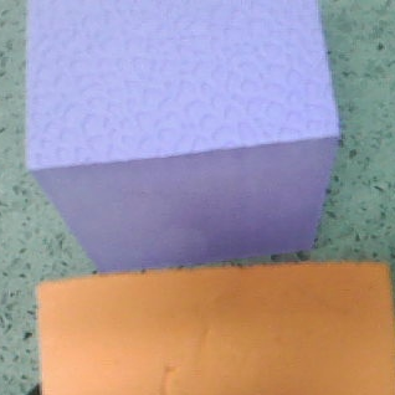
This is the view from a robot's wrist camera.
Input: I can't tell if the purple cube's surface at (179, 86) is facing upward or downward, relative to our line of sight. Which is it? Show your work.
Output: Normal (right, down, forward): (-0.11, -0.45, -0.89)
Result: up
